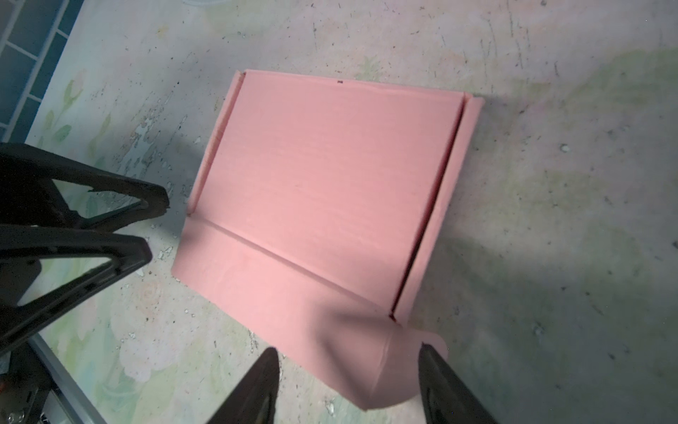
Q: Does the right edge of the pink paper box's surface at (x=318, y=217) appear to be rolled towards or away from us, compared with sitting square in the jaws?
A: towards us
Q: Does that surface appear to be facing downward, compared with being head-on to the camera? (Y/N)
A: N
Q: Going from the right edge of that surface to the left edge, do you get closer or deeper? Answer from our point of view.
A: deeper
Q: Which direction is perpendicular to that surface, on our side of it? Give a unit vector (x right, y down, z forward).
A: [-0.37, -0.22, -0.90]
